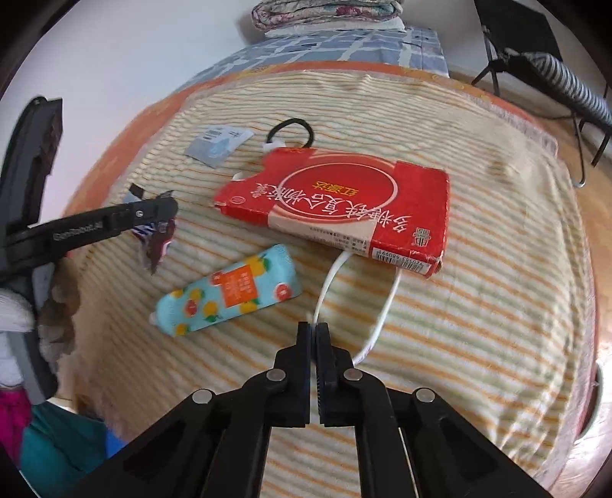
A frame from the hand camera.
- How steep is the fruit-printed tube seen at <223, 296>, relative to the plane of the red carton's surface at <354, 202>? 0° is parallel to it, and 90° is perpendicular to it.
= 3°
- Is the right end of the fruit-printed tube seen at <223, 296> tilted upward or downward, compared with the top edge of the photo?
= up
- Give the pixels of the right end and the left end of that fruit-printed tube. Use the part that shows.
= <294, 268> and <153, 325>
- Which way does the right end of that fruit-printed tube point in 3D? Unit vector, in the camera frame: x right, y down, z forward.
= (0.93, -0.36, 0.11)
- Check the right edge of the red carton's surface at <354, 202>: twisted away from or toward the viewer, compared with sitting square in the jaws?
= toward
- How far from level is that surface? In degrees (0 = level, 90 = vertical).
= 6°
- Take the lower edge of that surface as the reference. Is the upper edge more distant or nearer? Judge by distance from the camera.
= more distant
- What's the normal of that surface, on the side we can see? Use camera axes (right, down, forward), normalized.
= (-0.16, -0.54, -0.83)
